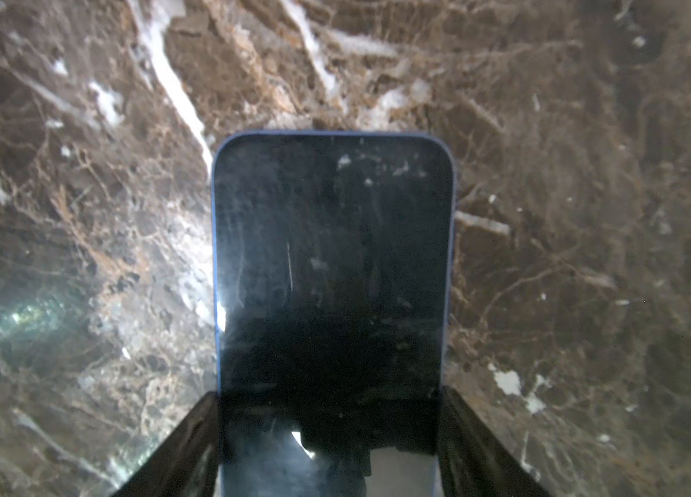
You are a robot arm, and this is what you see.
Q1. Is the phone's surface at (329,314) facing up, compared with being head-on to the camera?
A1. no

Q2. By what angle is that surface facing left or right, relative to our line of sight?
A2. right by 1 degree

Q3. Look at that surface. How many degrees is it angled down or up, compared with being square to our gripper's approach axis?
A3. up by 18 degrees

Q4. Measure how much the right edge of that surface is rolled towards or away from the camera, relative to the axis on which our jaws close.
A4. 0 degrees

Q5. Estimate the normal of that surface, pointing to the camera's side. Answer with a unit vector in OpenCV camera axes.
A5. (0.07, 0.15, -0.99)

